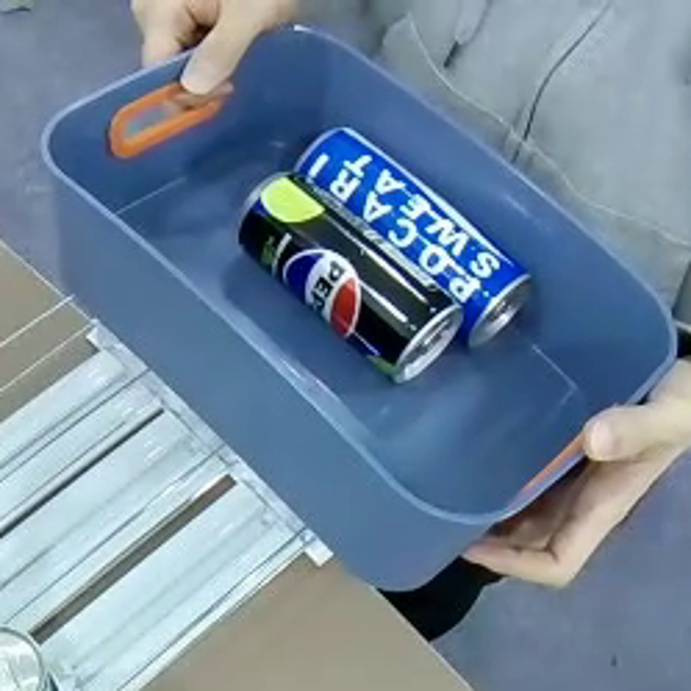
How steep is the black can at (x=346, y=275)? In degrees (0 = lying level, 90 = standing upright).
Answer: 2°
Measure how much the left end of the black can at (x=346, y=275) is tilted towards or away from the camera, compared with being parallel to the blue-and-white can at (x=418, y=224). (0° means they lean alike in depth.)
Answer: 0°
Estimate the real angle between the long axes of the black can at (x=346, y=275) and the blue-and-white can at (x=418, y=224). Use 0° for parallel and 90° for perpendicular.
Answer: 0°
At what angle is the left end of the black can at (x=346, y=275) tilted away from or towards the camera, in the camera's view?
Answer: 19° away
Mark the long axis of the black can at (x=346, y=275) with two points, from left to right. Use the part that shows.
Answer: (x=250, y=198) and (x=438, y=356)
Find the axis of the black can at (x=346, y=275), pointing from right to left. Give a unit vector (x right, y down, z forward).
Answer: [-0.72, -0.64, 0.28]
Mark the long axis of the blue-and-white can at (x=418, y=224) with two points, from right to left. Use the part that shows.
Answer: (x=521, y=310) and (x=311, y=143)
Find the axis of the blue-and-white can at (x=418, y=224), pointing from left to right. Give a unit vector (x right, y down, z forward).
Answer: [0.72, 0.64, -0.27]
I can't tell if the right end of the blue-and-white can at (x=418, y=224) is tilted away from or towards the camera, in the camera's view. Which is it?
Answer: towards
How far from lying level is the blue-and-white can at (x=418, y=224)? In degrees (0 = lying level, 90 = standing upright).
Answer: 2°
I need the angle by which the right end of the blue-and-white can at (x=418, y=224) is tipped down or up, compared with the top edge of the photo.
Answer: 39° down
